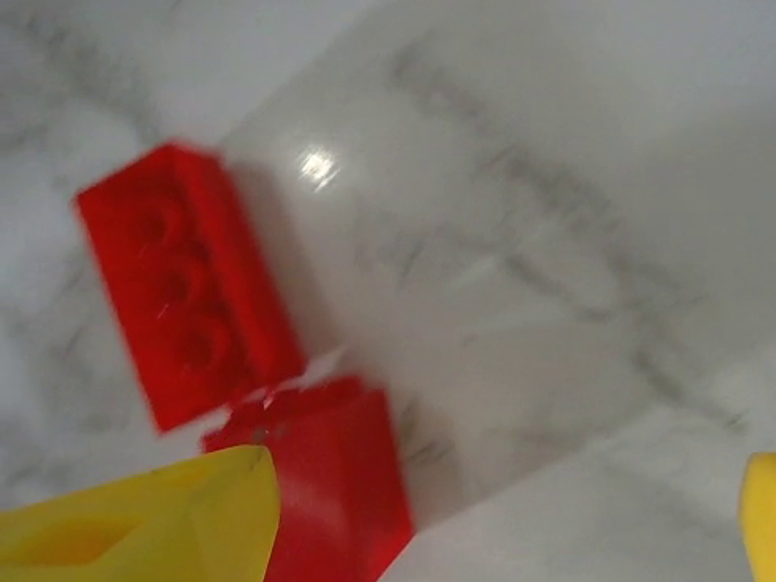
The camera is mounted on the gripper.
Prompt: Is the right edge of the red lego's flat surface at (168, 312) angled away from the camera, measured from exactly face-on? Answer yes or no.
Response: No

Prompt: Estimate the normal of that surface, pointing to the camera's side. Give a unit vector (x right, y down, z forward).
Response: [-0.33, 0.01, -0.94]

